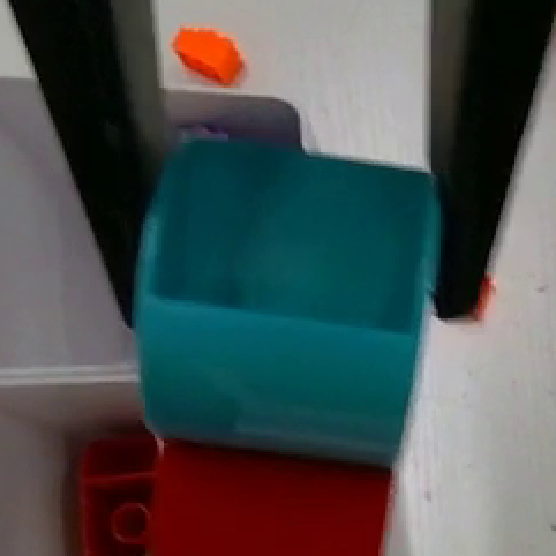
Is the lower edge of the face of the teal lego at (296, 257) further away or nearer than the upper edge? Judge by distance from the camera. nearer
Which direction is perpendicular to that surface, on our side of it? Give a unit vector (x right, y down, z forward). x=-0.07, y=-0.55, z=-0.83
